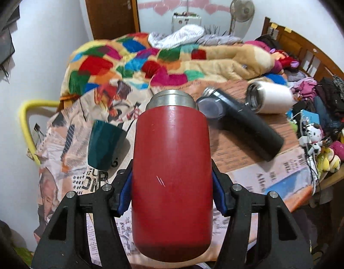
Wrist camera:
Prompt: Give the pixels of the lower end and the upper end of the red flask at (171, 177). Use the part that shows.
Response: (171, 262) and (171, 90)

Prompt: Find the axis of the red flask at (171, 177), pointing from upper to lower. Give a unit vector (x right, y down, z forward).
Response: x=0.00, y=0.94, z=-0.33

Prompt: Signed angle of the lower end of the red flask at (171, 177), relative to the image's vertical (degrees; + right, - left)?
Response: 0

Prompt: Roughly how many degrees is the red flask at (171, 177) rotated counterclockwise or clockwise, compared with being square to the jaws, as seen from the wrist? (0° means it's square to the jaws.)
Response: 0 degrees

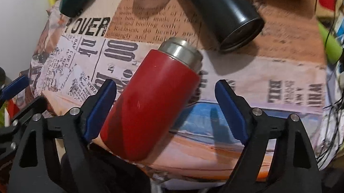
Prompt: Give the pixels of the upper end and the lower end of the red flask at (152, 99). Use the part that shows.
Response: (187, 42) and (116, 154)

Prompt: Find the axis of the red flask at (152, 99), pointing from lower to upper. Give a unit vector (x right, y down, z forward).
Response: x=0.51, y=-0.86, z=-0.05

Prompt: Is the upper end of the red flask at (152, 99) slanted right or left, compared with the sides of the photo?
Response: right

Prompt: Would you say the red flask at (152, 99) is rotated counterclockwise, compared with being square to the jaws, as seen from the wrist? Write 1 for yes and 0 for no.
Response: 0

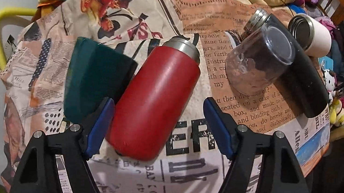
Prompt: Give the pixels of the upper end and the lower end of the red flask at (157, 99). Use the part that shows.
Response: (187, 40) and (126, 157)

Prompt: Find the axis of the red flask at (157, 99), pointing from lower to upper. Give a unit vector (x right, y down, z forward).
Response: x=0.41, y=-0.88, z=0.24

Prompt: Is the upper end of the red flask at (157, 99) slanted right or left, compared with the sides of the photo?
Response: right

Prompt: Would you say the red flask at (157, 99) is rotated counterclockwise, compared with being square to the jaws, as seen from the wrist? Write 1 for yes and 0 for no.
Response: 0

